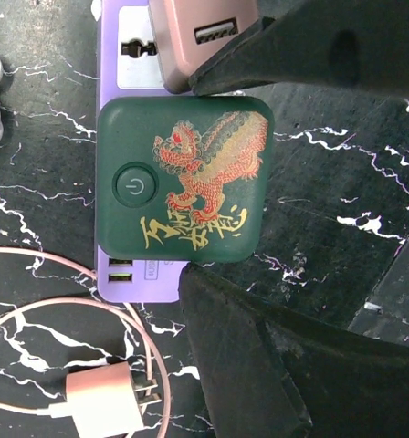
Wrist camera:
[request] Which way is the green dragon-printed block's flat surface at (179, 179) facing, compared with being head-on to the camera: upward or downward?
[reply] Downward.
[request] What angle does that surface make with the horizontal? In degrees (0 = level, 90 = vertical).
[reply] 5 deg.
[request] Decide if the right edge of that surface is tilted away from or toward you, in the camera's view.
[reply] Away from me.
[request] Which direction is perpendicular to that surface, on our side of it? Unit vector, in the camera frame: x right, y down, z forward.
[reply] x=0.24, y=0.26, z=-0.94
